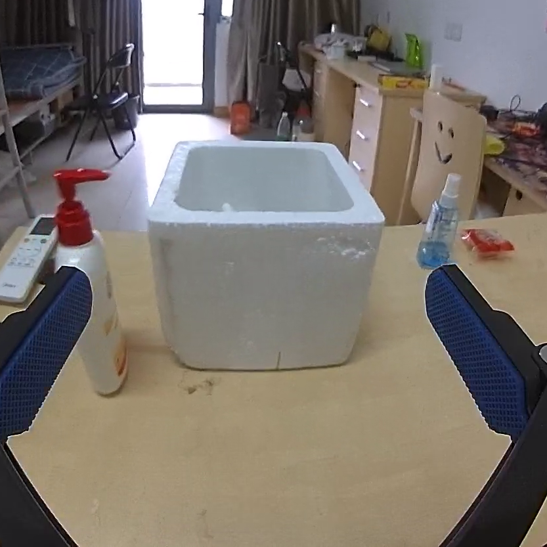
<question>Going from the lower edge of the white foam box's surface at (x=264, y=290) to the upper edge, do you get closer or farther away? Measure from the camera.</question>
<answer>Closer</answer>
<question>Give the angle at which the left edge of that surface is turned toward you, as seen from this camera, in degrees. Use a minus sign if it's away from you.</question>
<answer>6</answer>
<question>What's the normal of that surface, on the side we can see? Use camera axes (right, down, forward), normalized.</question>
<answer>[0.10, 0.61, -0.79]</answer>
